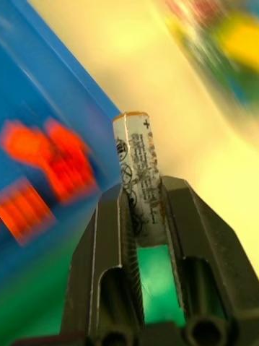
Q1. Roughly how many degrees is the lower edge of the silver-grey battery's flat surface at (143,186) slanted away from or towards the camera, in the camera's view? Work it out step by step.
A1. Normal (right, down, forward): (-0.02, -0.18, -0.98)
Result: Towards by 8 degrees.

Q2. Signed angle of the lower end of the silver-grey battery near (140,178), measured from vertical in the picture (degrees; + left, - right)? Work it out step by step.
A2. Ends: lower (153,246); upper (128,112)
Result: -11

